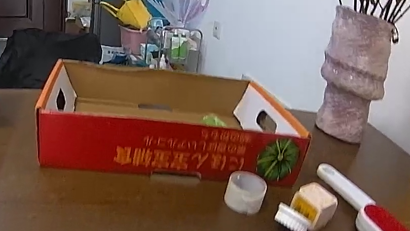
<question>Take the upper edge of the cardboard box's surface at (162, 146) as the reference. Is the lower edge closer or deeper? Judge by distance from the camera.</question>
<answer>deeper</answer>
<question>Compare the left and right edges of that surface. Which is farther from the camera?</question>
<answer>right</answer>
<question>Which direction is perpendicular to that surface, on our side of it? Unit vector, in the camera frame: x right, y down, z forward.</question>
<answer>(0.23, 0.41, -0.88)</answer>
